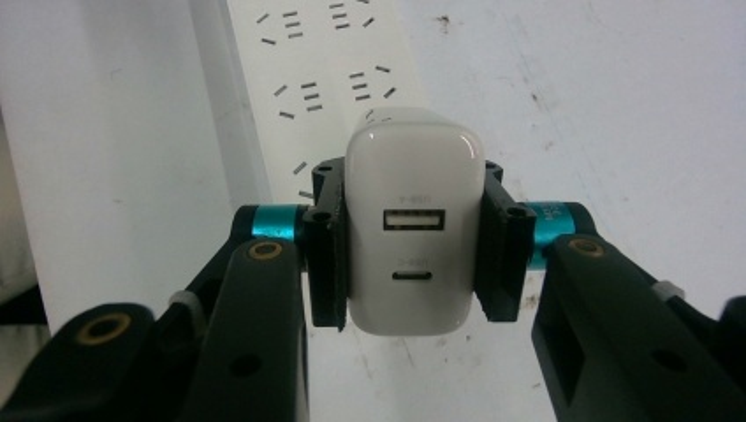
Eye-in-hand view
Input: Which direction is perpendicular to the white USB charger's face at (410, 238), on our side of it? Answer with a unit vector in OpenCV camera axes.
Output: [-0.07, 0.31, -0.95]
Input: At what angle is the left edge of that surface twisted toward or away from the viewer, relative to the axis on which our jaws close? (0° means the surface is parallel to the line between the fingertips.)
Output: away from the viewer by 4°
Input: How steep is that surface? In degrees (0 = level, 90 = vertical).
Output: 30°
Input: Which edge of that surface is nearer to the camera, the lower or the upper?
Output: the upper edge
